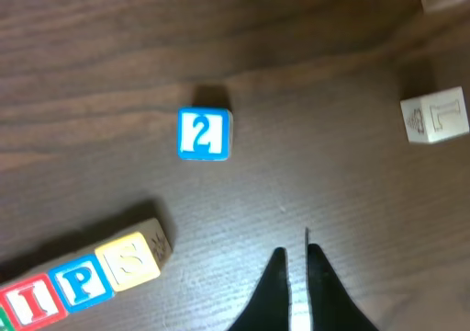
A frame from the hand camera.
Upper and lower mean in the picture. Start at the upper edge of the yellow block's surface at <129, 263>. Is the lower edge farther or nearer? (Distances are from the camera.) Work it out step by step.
Normal (right, down, forward): (-0.06, 0.10, -0.99)
Result: Farther
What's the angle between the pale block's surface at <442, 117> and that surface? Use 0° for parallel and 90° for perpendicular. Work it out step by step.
Normal (right, down, forward): (-0.09, 0.10, -0.99)
Other normal: (-0.06, 0.10, -0.99)
Result: 2 deg
